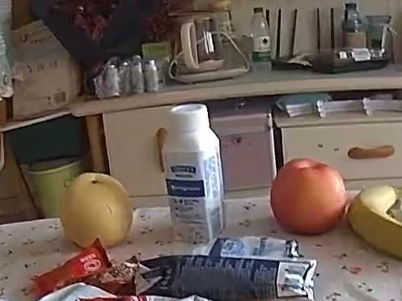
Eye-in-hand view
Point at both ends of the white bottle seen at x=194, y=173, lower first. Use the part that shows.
x=202, y=243 and x=187, y=104
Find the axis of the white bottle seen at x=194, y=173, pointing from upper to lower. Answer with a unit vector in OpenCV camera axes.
x=0.10, y=0.97, z=0.20
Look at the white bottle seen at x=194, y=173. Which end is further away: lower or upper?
Lower
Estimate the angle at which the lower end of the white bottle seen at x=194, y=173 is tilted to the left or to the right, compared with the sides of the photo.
6° right
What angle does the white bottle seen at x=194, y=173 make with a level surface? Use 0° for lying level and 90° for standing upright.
85°
